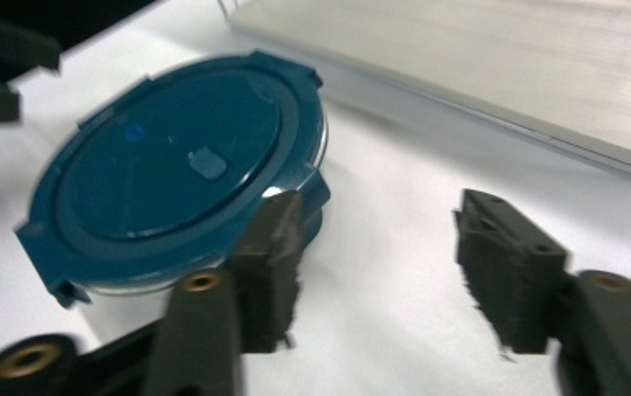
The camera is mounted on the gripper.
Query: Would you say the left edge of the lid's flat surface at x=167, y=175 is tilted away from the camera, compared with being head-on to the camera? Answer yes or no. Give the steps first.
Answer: Normal (right, down, forward): [-0.25, -0.56, -0.79]
Result: Yes.
